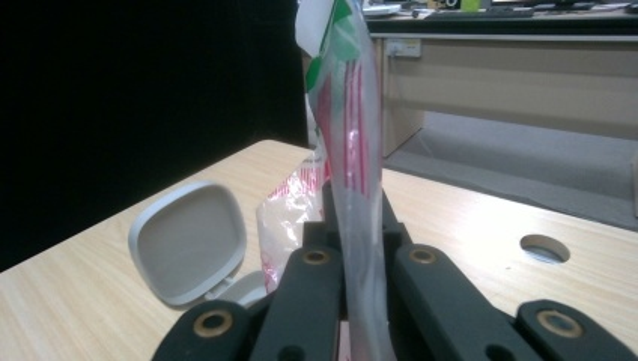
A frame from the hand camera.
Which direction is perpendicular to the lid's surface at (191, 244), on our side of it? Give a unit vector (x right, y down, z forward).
(0.82, 0.20, -0.53)

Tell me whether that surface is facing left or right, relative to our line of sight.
Right.

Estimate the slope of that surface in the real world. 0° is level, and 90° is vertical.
87 deg.

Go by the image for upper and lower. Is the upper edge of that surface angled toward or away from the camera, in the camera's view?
Toward.

